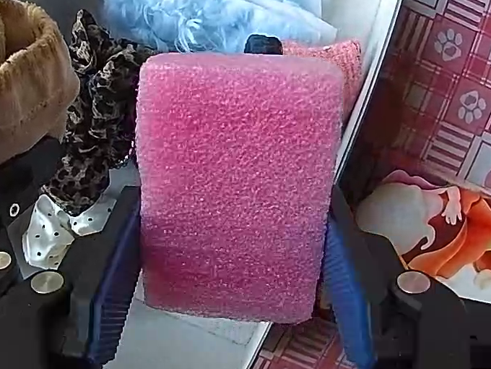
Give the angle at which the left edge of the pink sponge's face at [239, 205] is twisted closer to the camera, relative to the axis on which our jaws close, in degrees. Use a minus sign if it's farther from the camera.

-6

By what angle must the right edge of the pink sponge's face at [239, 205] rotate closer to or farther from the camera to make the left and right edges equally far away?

turn it 5° farther from the camera

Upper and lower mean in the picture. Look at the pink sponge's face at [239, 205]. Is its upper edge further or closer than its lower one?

closer

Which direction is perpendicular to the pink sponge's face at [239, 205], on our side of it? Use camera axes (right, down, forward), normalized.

[-0.07, 0.36, -0.93]

